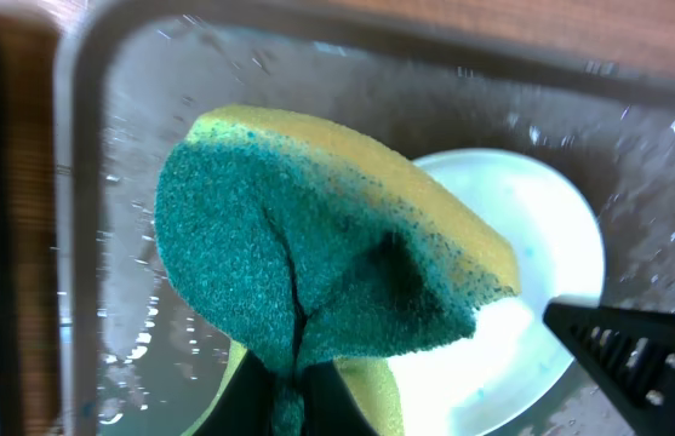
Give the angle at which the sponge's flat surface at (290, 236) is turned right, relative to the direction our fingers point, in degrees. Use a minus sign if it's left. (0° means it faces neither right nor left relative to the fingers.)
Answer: -11
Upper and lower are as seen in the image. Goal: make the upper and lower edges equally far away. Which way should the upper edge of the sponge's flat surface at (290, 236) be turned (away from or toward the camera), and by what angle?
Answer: turn it 16 degrees away from the camera
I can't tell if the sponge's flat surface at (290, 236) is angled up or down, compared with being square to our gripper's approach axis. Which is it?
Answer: up
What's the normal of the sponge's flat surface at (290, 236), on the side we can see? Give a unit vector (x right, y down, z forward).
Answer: x=-0.07, y=0.22, z=-0.97
